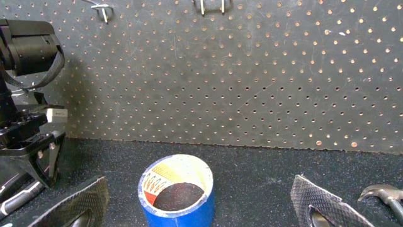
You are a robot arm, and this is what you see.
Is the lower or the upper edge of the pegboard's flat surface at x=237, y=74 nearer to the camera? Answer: Upper.
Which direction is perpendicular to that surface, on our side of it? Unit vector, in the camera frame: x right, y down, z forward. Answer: [-0.17, 0.34, -0.92]
